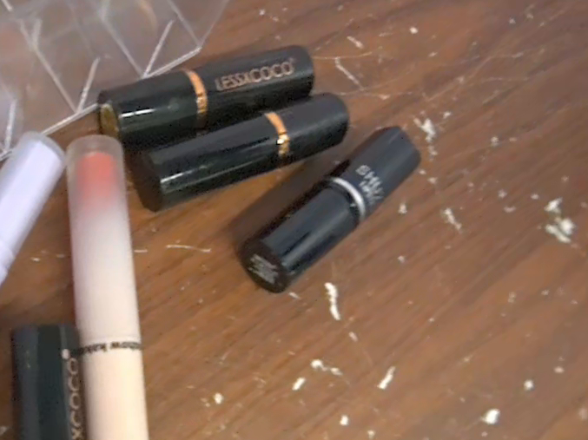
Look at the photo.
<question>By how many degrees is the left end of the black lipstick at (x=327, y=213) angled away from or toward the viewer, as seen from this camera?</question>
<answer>Toward by 39 degrees</answer>
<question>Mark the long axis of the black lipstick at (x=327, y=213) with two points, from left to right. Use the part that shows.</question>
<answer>(x=253, y=279) and (x=410, y=138)</answer>
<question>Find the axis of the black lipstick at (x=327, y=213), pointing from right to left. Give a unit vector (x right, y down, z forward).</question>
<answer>x=-0.61, y=0.53, z=-0.58</answer>
